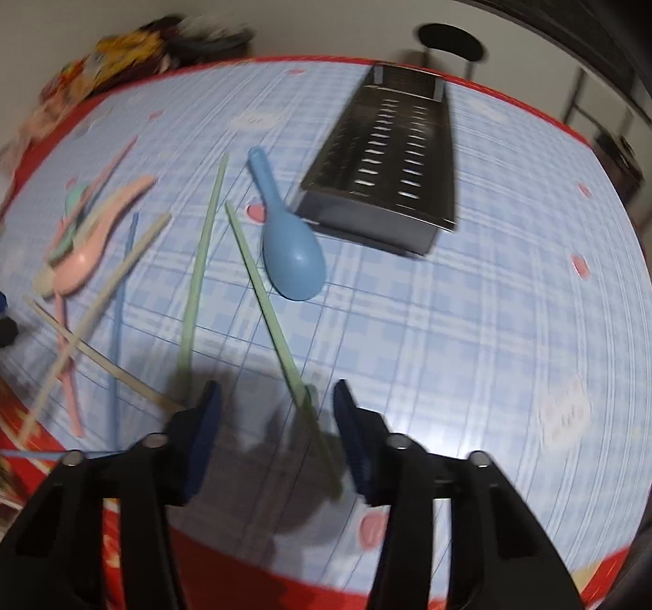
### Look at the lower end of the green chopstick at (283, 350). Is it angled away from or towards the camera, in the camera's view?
Towards the camera.

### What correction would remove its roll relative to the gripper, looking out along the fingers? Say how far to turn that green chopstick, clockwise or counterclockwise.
Turn it 25° clockwise.

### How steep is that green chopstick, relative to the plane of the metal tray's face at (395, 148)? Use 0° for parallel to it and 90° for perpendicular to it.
1°.

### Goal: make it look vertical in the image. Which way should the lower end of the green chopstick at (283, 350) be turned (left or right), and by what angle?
Turn it 21° left.

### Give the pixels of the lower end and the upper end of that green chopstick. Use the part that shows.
(341, 496) and (226, 201)

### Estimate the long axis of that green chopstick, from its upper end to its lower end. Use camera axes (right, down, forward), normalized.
x=0.40, y=0.85, z=-0.34

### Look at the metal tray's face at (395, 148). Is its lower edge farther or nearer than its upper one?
Nearer.

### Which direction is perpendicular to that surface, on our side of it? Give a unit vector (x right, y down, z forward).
x=0.00, y=-0.40, z=-0.92

